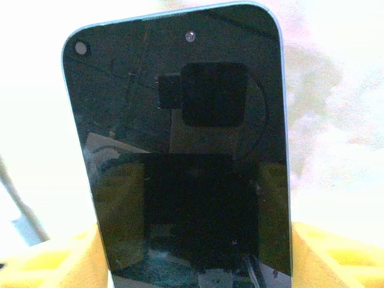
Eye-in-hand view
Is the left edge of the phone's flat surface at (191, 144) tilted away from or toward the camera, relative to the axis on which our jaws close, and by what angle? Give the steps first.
Normal (right, down, forward): x=-0.06, y=0.21, z=-0.98
Line between the fingertips: x=1.00, y=-0.03, z=-0.02
Result: 2 degrees away
